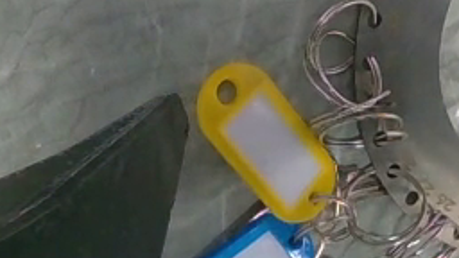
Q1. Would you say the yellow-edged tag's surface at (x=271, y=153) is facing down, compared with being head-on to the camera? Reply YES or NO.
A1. YES

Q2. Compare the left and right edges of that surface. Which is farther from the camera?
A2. Right.

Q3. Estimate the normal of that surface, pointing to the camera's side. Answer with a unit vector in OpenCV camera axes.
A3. x=0.33, y=0.22, z=-0.92

